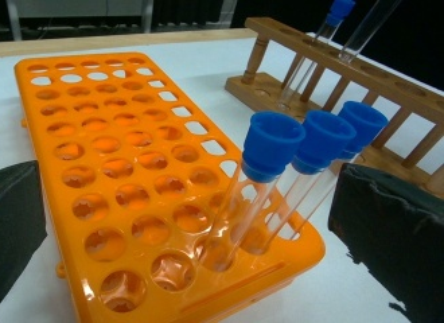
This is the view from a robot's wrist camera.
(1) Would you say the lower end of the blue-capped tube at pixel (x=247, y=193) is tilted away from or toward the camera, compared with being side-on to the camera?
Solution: Away from the camera
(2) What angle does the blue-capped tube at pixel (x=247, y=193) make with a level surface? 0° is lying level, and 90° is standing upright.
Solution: 88 deg
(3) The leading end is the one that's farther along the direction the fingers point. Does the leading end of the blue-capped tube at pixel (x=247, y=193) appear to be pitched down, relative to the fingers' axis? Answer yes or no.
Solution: Yes
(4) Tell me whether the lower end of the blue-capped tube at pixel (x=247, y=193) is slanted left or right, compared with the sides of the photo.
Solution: Left
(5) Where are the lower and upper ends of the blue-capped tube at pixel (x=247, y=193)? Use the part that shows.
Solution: (x=208, y=269) and (x=286, y=116)
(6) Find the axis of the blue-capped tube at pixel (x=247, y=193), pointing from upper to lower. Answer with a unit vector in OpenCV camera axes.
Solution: x=-0.25, y=0.71, z=0.66
